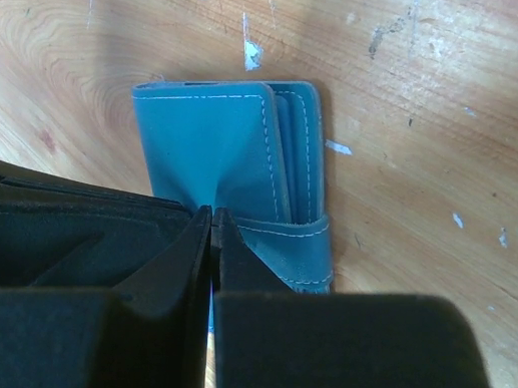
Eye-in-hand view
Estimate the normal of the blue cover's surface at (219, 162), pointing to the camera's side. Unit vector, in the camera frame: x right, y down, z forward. [-0.58, 0.36, -0.73]
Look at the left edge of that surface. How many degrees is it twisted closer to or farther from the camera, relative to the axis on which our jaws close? Farther by 38°.
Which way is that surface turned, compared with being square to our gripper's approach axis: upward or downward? Up.
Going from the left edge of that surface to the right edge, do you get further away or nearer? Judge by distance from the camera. Nearer.
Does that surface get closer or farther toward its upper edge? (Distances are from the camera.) Closer.
